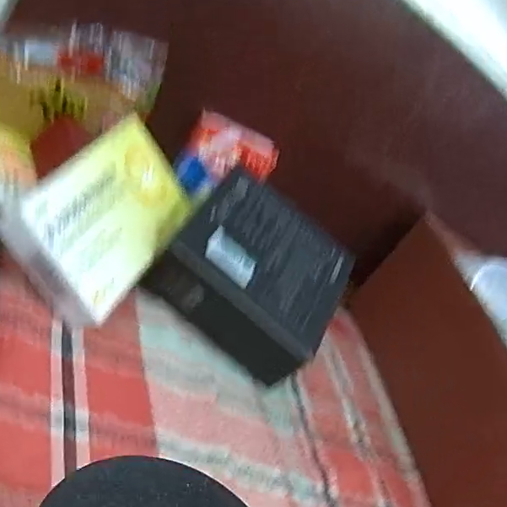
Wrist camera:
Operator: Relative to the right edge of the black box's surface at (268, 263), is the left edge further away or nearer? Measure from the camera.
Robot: nearer
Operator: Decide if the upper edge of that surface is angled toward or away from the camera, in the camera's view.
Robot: away from the camera
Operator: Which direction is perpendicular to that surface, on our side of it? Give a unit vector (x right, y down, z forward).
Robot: [0.55, -0.52, -0.65]
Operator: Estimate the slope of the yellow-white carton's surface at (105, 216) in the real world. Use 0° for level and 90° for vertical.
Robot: 33 degrees
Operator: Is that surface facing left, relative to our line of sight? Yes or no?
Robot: no
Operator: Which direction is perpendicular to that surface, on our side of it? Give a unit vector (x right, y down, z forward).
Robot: [0.84, -0.26, -0.48]
